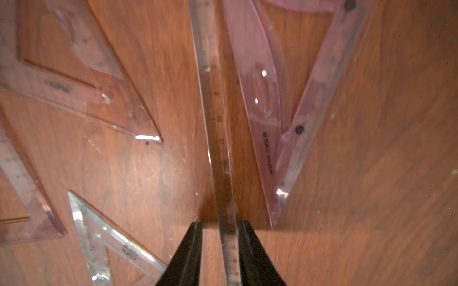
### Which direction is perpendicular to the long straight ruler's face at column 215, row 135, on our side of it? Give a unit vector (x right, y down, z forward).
(-0.01, 0.32, -0.95)

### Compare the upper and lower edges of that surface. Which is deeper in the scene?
The lower edge.

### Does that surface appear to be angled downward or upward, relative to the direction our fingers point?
Upward.

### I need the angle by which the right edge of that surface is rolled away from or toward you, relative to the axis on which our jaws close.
Toward me by 2 degrees.

